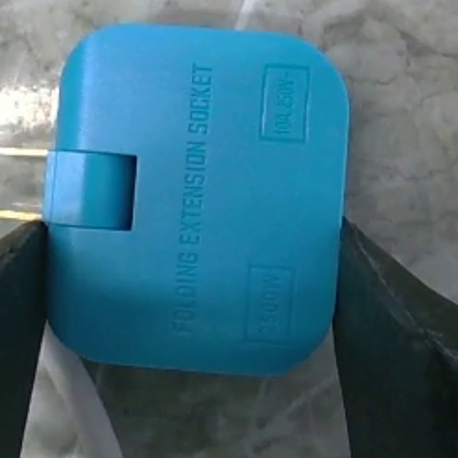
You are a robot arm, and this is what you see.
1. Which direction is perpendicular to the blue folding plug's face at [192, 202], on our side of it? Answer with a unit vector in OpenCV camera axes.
[-0.01, 0.05, -1.00]
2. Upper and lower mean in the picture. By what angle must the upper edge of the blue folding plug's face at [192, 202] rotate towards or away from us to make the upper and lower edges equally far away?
Turn it 1 deg away from us.
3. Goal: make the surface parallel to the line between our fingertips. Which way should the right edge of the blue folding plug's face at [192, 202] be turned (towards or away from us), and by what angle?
Turn it 1 deg away from us.
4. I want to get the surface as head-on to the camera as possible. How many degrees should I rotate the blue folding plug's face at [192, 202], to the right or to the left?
Turn it 4 deg to the right.
